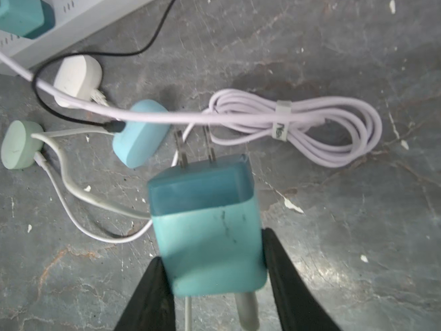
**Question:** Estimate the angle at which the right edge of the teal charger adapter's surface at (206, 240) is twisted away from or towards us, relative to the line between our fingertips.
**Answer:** 2 degrees towards us

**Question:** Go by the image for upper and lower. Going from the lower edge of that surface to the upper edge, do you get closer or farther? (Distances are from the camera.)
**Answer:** closer

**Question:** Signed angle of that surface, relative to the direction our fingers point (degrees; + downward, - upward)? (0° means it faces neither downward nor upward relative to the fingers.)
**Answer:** -24

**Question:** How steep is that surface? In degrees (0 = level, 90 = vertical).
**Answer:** 20 degrees

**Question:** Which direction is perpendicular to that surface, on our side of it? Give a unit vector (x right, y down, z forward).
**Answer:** [-0.03, 0.18, -0.98]

